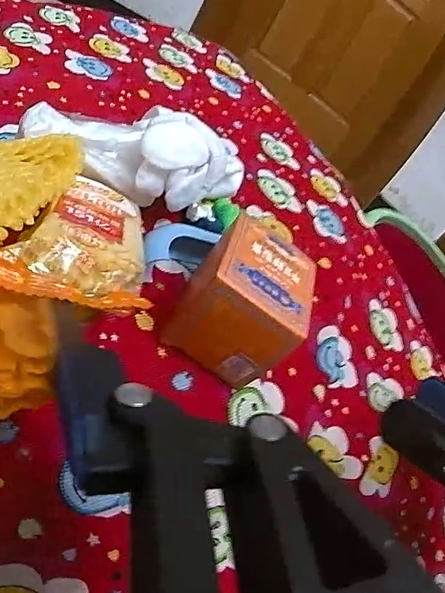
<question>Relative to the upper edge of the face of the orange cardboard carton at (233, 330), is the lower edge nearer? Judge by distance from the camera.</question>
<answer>No</answer>
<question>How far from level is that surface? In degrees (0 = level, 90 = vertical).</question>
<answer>85 degrees</answer>
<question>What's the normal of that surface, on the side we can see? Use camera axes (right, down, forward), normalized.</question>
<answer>[-0.20, 0.61, -0.77]</answer>
